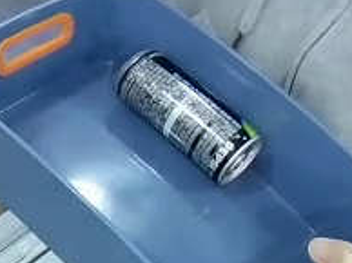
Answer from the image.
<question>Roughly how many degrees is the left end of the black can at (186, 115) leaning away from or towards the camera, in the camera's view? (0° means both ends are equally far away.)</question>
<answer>20° away.</answer>
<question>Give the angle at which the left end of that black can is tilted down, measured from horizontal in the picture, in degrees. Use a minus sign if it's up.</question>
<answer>-39</answer>
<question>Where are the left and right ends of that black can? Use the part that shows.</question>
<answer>(123, 65) and (247, 167)</answer>
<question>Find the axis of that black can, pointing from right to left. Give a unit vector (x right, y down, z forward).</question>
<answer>(-0.72, -0.62, 0.33)</answer>
